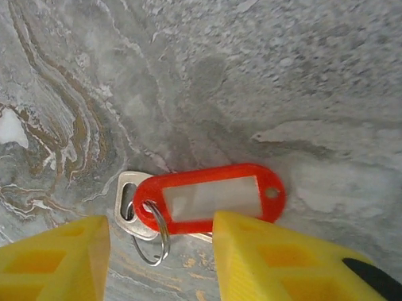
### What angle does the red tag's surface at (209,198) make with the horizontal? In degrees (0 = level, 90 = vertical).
6 degrees

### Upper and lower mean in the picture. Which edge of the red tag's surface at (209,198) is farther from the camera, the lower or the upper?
lower

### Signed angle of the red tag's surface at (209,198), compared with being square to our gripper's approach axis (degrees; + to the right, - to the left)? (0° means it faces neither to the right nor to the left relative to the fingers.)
-21

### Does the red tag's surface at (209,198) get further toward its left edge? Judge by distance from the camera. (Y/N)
Y

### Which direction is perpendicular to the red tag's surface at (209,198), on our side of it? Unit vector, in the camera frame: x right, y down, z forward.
[-0.21, 0.24, -0.95]

